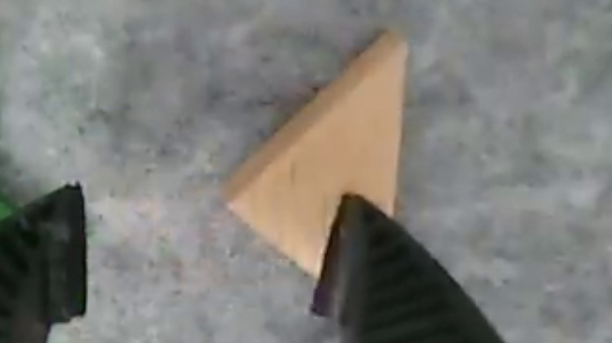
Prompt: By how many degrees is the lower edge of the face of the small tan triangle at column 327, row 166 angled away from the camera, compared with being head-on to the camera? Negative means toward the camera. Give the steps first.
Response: Normal (right, down, forward): [0.22, 0.49, -0.84]
Result: 30

